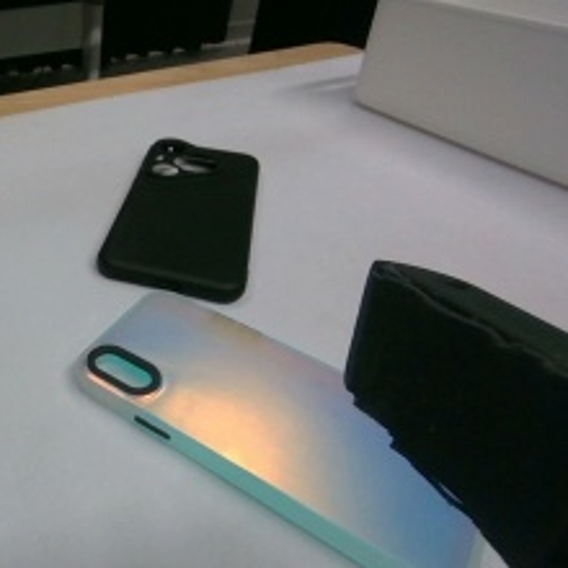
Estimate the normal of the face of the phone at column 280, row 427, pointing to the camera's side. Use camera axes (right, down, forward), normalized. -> x=0.37, y=-0.72, z=-0.59
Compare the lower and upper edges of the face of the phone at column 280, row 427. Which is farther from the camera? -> the upper edge
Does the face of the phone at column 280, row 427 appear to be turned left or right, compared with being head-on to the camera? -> right
